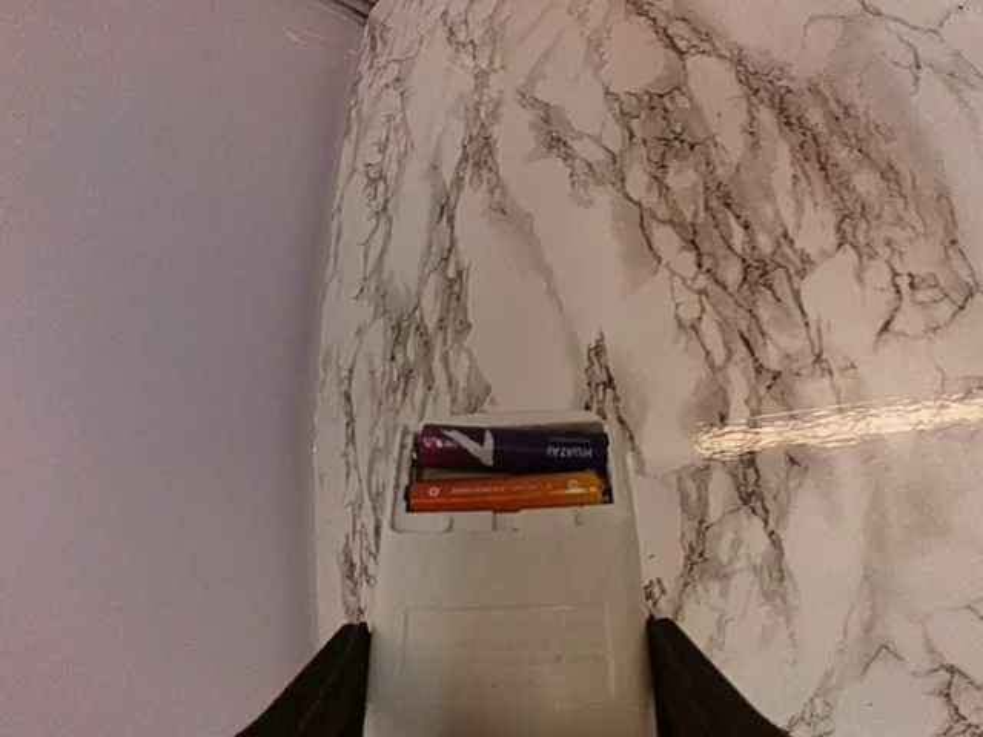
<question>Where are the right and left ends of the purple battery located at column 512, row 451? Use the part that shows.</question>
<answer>column 607, row 454 and column 416, row 446</answer>
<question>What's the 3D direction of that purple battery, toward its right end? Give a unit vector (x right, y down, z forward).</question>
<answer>[1.00, 0.03, -0.08]</answer>
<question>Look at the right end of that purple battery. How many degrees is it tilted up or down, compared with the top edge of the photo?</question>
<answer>down by 2 degrees</answer>
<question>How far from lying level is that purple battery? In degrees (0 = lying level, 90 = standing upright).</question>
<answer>42 degrees</answer>
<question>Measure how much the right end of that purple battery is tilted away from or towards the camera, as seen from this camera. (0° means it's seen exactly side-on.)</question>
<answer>towards by 2 degrees</answer>
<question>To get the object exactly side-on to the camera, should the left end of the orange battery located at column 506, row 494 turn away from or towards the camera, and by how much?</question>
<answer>turn it towards the camera by 5 degrees</answer>
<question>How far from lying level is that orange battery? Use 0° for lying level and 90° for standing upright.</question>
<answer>39 degrees</answer>
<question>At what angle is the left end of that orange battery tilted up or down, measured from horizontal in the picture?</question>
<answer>down by 4 degrees</answer>
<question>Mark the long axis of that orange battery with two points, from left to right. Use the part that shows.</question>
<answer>column 408, row 498 and column 603, row 486</answer>
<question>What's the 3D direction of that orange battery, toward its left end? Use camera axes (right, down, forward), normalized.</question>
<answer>[-0.99, 0.08, 0.10]</answer>
